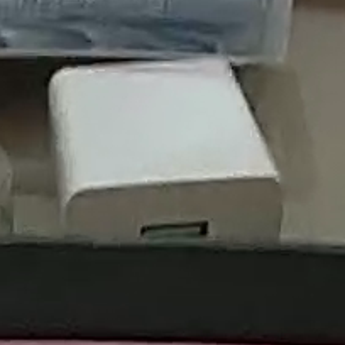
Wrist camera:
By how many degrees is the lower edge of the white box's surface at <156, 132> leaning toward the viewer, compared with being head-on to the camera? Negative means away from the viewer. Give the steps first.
Normal (right, down, forward): (0.03, -0.84, -0.54)
Result: 59
